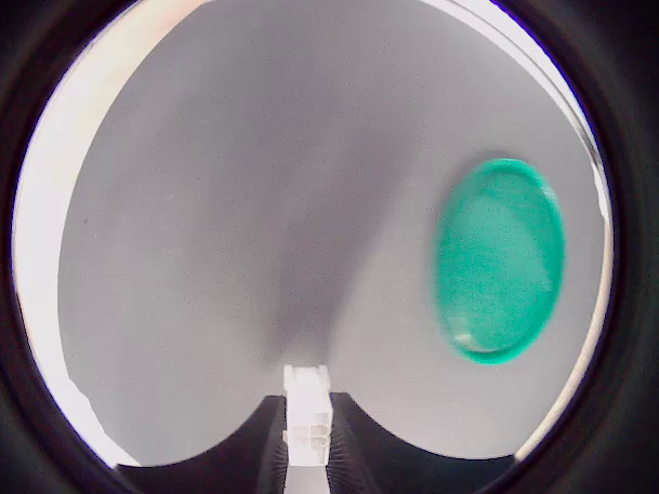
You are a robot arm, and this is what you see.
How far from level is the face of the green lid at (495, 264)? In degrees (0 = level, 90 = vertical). 1 degree
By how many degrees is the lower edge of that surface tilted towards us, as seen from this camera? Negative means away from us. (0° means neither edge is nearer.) -4
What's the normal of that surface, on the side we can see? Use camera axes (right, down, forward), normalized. x=0.01, y=0.00, z=-1.00
